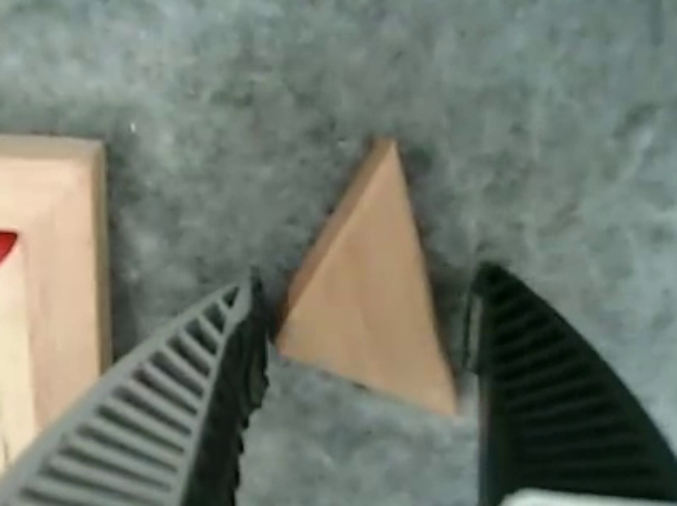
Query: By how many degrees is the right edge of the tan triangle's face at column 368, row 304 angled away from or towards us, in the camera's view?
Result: Away by 10 deg.
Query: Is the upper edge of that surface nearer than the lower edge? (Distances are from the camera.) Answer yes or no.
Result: Yes.
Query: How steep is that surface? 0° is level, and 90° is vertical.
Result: 2 deg.
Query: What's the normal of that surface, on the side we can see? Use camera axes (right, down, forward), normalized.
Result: (0.12, 0.45, -0.88)
